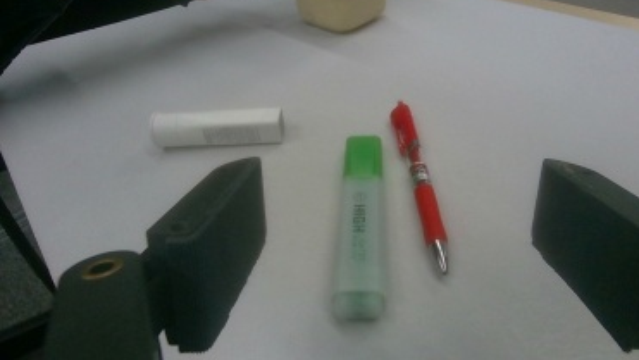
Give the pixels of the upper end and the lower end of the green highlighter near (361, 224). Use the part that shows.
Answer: (363, 136) and (359, 320)
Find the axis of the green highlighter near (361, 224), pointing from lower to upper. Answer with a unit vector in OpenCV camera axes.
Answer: (0.10, -0.69, 0.72)
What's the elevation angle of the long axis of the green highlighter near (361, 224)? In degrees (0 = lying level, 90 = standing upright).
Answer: 1 degree
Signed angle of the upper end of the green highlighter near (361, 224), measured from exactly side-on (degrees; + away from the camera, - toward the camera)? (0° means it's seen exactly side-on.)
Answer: 42
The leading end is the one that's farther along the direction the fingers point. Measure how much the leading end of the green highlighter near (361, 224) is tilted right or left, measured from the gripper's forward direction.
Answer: right by 1 degree
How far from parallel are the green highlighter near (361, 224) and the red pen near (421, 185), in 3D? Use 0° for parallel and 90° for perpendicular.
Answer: 6 degrees
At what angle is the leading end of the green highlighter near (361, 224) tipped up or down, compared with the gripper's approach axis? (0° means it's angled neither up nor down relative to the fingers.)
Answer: up by 22 degrees
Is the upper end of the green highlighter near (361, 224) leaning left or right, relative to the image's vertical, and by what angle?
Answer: right by 1 degree
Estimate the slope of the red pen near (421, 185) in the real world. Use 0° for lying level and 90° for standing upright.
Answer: 1 degree
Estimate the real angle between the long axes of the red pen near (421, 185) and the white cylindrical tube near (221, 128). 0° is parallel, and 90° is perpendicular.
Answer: 89 degrees
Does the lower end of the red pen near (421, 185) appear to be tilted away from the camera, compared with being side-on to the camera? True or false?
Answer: false
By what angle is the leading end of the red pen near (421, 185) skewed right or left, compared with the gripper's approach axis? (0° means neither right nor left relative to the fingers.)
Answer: left by 5 degrees
